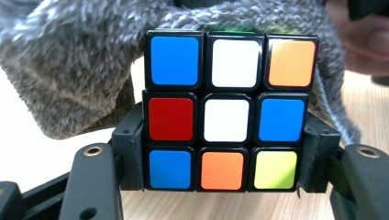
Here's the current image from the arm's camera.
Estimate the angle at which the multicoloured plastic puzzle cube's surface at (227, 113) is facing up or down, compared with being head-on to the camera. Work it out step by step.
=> Normal (right, down, forward): (-0.01, 0.22, -0.98)
Result: Down by 14°
